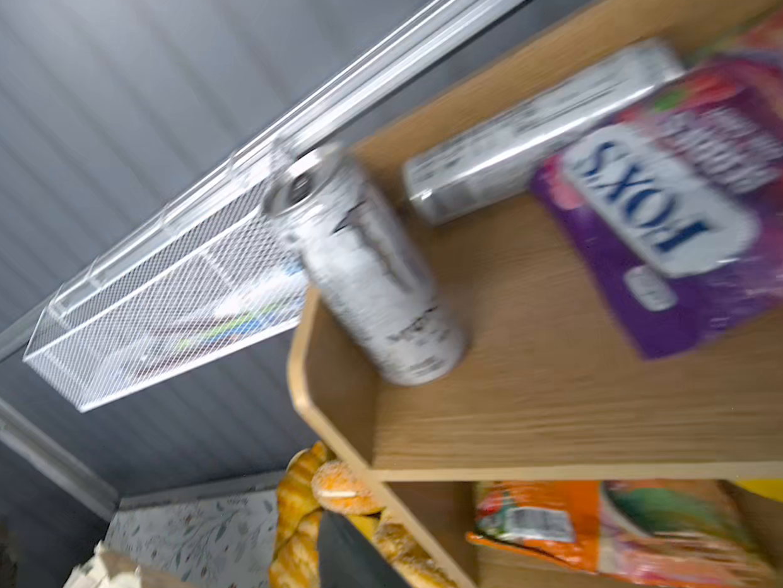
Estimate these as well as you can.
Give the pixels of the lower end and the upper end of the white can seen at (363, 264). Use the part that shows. (438, 378) and (294, 161)
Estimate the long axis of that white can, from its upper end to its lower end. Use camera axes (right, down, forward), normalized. (0.43, 0.70, 0.57)
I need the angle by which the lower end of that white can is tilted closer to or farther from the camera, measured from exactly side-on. 32 degrees farther
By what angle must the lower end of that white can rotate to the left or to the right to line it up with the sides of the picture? turn it 33 degrees left
